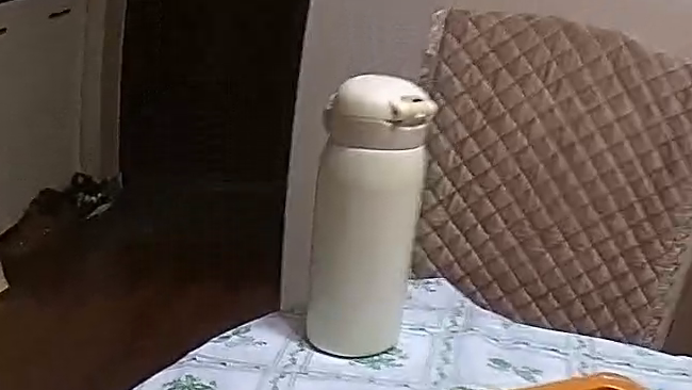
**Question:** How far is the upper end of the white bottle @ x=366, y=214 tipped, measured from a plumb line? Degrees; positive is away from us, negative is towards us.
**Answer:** 0

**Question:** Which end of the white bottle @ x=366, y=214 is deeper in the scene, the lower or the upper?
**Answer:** Lower

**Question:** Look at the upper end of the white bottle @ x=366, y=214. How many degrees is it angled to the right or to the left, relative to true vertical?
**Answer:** Right by 1°

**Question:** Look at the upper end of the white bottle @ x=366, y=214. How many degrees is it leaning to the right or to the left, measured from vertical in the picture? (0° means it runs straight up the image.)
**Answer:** Right by 8°

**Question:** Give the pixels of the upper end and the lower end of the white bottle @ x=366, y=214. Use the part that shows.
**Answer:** x=389, y=76 and x=349, y=355

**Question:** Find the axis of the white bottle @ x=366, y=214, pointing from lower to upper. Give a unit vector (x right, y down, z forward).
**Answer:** [0.09, -0.94, -0.32]

